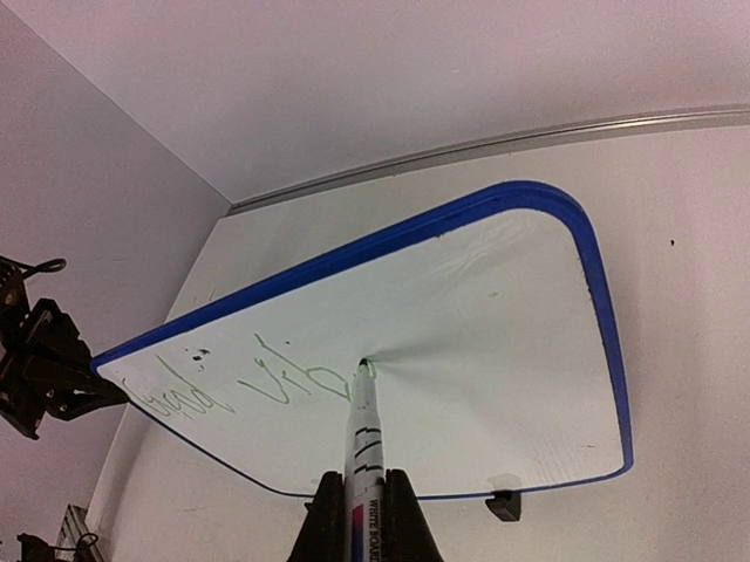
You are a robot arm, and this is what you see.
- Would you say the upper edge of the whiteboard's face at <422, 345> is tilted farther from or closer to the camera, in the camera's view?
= Closer.
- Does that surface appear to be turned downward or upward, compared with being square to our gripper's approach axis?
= Down.
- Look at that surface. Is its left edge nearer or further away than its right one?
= Further away.
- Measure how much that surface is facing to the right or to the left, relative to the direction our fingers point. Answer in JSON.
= {"direction": "left", "degrees": 12}
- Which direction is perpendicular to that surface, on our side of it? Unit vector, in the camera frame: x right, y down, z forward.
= [-0.18, 0.70, -0.70]
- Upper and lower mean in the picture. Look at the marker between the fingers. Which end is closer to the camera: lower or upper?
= Lower.
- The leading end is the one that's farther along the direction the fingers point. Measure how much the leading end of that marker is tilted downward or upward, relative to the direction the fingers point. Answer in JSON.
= {"direction": "down", "degrees": 12}
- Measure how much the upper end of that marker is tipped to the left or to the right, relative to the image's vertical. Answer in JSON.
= {"direction": "none", "degrees": 0}
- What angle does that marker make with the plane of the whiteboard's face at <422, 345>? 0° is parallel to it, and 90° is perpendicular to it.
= 57 degrees.
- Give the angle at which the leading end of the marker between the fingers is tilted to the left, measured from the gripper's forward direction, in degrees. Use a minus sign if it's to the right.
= 0
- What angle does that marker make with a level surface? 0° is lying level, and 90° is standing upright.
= 30 degrees.
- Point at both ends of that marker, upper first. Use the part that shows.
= <364, 360> and <364, 561>
